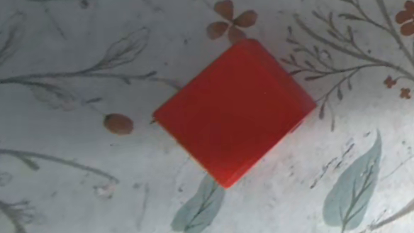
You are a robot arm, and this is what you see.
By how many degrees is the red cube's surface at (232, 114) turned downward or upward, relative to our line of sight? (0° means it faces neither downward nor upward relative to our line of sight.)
10 deg downward
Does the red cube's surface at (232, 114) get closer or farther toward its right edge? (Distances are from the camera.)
closer
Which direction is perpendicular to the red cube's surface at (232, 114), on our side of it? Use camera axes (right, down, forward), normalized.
(-0.34, 0.17, -0.93)
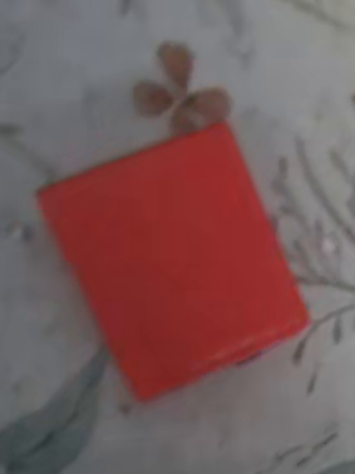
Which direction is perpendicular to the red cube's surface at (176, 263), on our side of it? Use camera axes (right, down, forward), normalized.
(0.07, -0.20, -0.98)
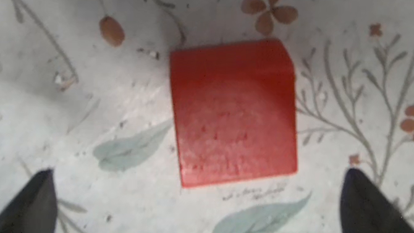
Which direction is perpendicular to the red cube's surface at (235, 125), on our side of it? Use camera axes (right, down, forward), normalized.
(0.10, 0.56, -0.82)
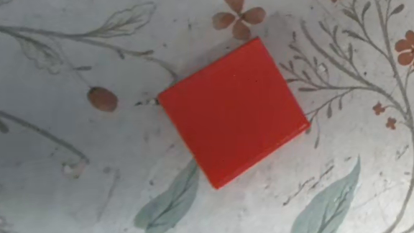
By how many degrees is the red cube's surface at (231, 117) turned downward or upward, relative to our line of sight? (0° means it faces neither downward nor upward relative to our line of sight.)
8 deg downward
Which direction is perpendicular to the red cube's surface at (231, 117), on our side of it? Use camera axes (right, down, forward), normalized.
(-0.07, 0.14, -0.99)
